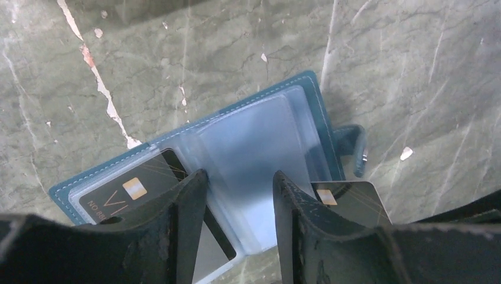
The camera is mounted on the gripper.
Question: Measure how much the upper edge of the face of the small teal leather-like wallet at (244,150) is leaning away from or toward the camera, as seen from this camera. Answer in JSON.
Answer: {"direction": "toward", "degrees": 17}

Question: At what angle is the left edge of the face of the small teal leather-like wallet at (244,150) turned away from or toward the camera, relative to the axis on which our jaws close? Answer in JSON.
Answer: {"direction": "toward", "degrees": 10}

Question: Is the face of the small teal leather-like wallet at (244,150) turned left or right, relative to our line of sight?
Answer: Right

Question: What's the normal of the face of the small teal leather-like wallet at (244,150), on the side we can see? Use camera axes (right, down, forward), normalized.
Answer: (0.18, 0.25, -0.95)

